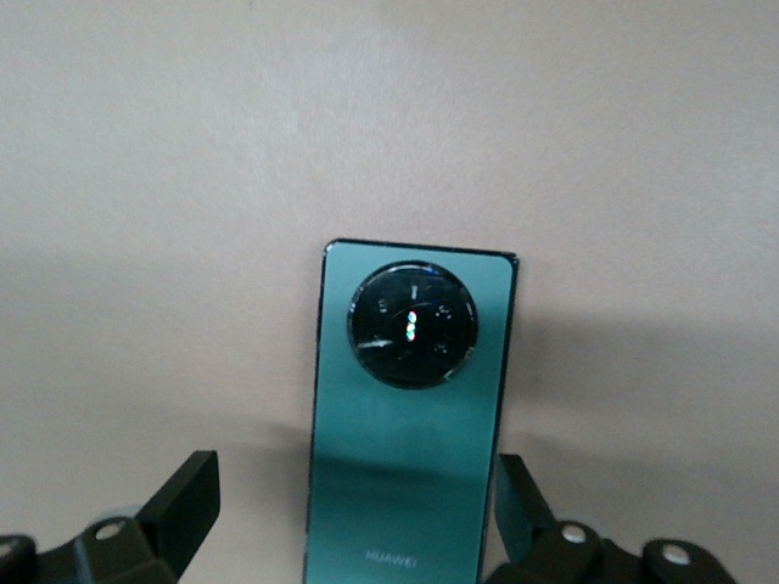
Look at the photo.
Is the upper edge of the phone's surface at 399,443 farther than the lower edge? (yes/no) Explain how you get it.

Normal (right, down, forward): [-0.13, 0.10, -0.99]
Result: no

